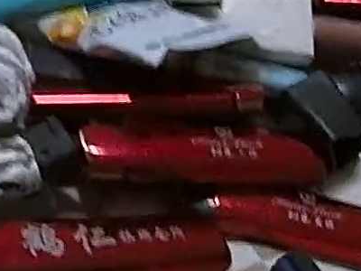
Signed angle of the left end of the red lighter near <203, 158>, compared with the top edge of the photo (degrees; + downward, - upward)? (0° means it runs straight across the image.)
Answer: -2
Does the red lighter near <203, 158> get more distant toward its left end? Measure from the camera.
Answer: no
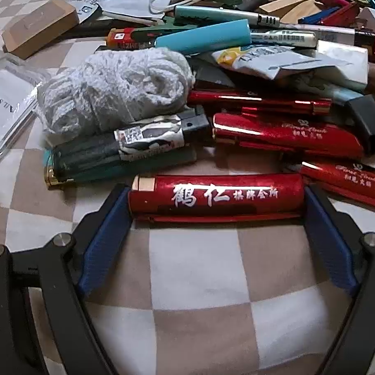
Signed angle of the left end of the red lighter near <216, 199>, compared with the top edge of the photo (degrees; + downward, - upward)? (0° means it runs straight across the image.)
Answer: 1
